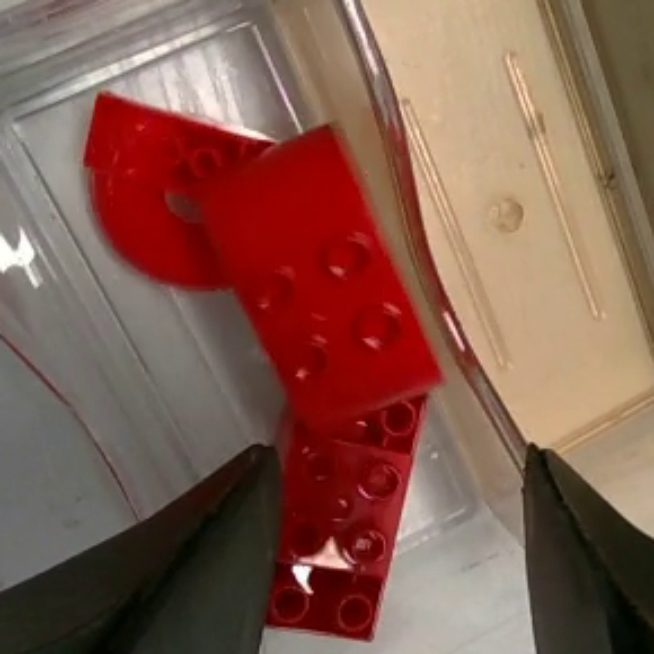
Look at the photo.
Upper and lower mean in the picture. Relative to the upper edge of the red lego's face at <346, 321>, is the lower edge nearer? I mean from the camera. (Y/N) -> N
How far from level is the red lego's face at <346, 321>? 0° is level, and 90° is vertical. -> 6 degrees
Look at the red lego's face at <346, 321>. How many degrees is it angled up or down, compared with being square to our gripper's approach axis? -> up by 37 degrees
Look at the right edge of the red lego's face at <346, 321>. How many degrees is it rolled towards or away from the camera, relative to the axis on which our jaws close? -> away by 14 degrees
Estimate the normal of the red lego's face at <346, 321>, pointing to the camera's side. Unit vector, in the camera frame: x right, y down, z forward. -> [0.12, 0.19, -0.98]
